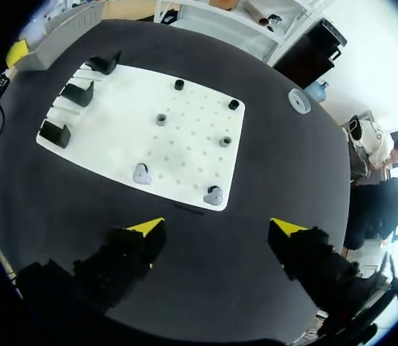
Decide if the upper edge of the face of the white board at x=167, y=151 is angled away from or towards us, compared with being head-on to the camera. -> Away
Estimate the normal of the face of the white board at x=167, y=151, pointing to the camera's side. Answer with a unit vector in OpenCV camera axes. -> [0.22, -0.18, -0.96]
